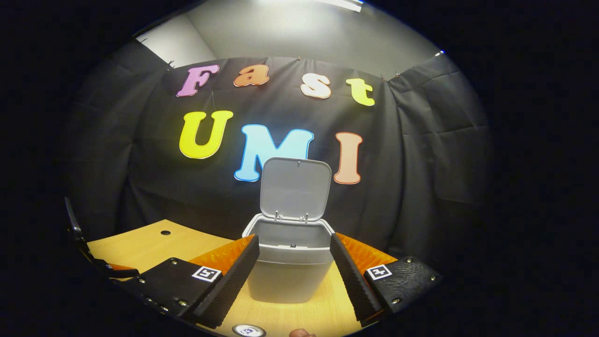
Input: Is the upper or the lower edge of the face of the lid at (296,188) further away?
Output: lower
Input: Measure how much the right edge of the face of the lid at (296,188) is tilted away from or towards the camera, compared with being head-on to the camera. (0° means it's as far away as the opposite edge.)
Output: away by 8°
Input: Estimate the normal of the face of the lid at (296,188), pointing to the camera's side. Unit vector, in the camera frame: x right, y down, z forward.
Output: x=0.15, y=0.11, z=-0.98
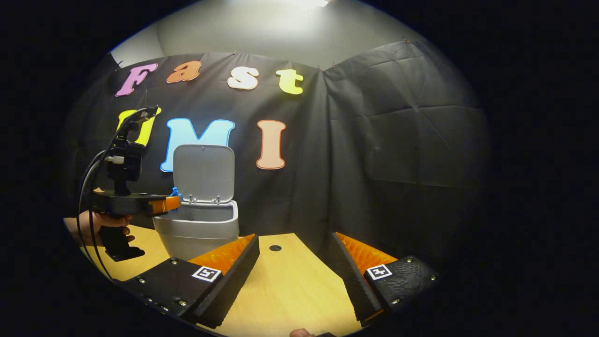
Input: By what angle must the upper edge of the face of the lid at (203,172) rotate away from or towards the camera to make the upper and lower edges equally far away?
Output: turn it away from the camera by 10°
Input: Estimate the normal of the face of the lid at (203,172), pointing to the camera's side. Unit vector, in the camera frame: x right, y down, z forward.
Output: x=0.50, y=0.16, z=-0.85
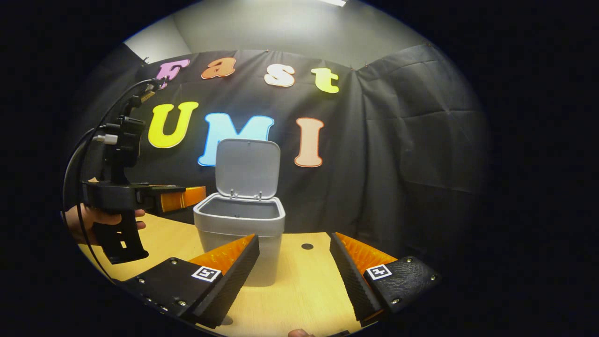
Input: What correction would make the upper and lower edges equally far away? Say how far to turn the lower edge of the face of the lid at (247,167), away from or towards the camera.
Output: turn it towards the camera by 10°
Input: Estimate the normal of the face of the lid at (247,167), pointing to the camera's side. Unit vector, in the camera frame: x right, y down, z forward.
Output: x=0.31, y=0.18, z=-0.93
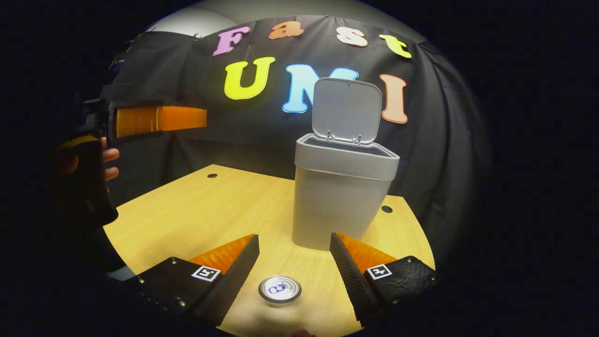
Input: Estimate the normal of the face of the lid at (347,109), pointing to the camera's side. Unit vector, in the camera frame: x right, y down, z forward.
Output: x=-0.14, y=0.44, z=-0.89
